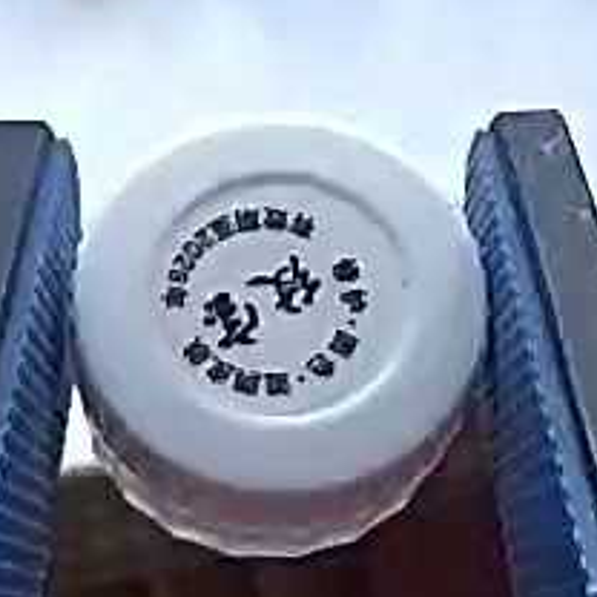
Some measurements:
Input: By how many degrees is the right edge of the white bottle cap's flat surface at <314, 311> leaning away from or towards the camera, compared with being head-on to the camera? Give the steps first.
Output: Normal (right, down, forward): [0.02, -0.30, -0.96]
Result: Away by 2 degrees.
